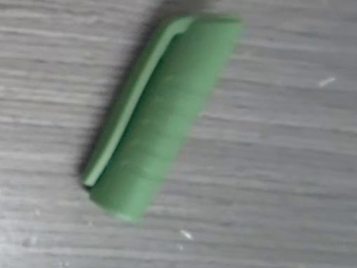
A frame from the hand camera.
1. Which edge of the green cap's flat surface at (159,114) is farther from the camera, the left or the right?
the right edge
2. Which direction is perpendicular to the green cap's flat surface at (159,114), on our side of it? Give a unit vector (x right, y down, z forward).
x=0.24, y=0.18, z=-0.95
